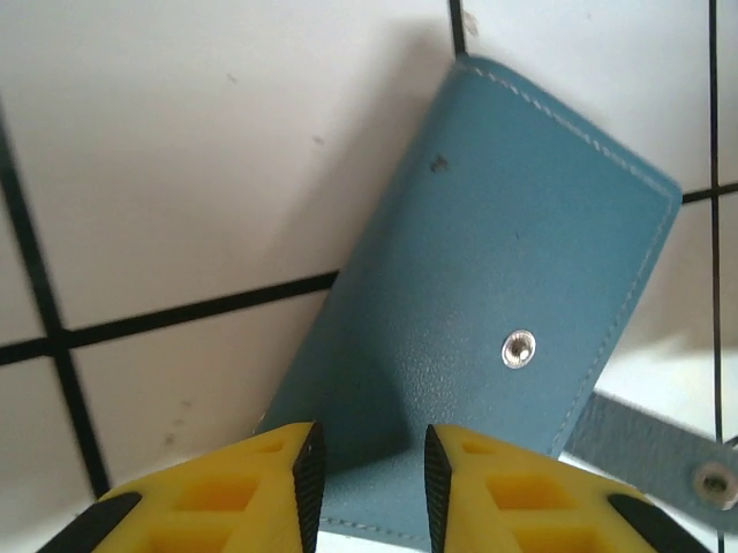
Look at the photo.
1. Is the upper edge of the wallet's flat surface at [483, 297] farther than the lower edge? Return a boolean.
false
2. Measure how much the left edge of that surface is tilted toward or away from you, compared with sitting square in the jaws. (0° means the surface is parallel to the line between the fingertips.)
toward me by 15 degrees
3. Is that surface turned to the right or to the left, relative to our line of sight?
to the right
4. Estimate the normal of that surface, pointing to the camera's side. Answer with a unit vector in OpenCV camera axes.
[0.25, 0.13, -0.96]
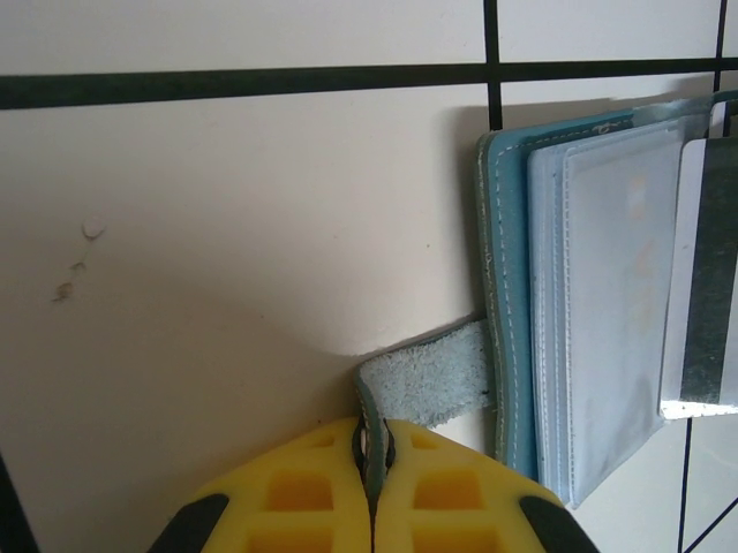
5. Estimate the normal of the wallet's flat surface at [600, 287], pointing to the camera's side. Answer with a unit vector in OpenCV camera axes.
[0.54, 0.16, -0.83]
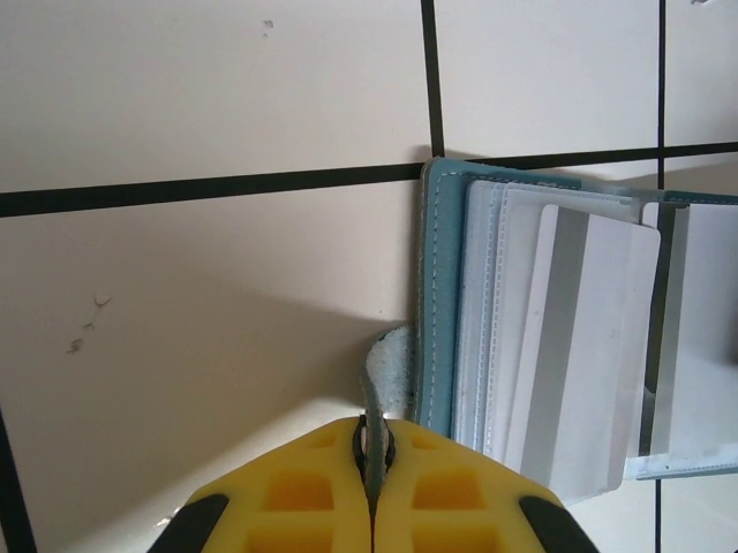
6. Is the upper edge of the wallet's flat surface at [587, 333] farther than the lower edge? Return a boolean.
false
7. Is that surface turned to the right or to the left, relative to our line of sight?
to the right
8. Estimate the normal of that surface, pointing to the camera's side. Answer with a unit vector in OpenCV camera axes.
[0.46, 0.10, -0.88]
